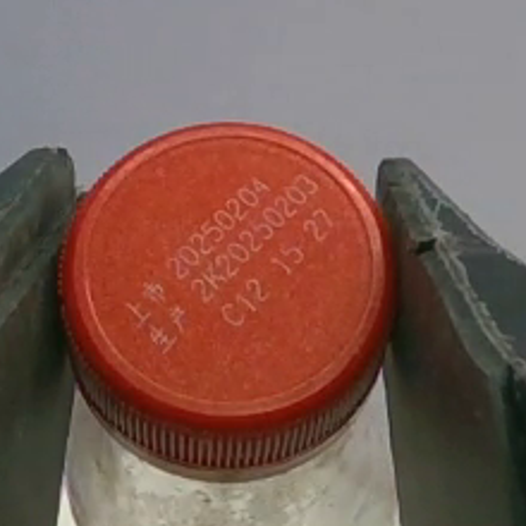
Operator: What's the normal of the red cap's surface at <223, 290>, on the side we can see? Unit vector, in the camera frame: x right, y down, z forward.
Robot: x=0.02, y=-0.35, z=-0.93
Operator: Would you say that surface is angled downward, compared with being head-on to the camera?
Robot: no
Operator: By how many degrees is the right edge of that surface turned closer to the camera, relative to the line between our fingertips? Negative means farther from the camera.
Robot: -2
